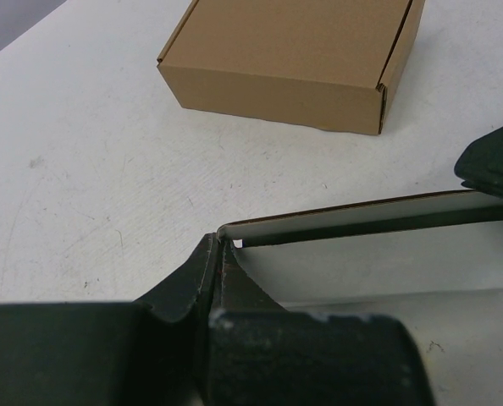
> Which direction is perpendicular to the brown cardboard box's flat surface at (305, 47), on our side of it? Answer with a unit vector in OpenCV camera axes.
x=-0.27, y=-0.39, z=-0.88
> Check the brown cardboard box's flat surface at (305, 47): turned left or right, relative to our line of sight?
left
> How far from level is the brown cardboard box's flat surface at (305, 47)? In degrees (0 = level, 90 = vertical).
0 deg
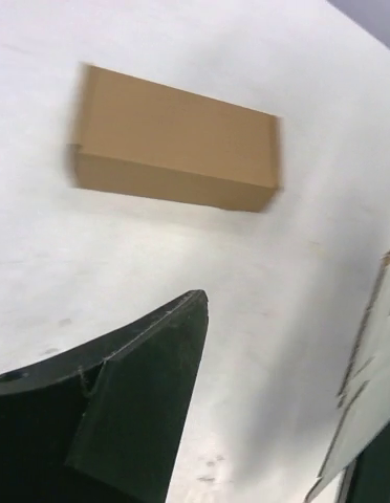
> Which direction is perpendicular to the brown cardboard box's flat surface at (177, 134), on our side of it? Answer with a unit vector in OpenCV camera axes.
x=0.22, y=-0.36, z=-0.90
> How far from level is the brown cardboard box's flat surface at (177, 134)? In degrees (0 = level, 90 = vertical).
1 deg
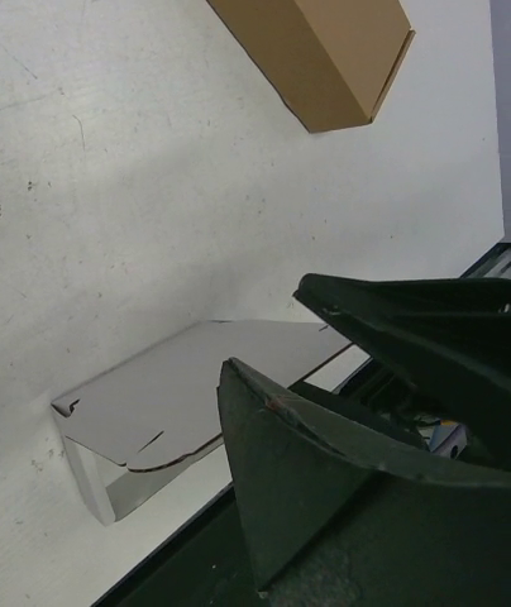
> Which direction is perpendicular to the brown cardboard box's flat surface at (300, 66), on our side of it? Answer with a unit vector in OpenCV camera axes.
x=-0.33, y=0.87, z=-0.36
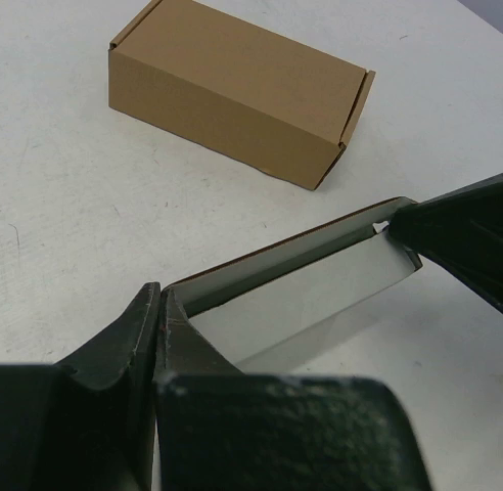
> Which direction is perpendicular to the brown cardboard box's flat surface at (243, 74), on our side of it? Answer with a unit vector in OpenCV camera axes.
x=0.27, y=-0.48, z=-0.84
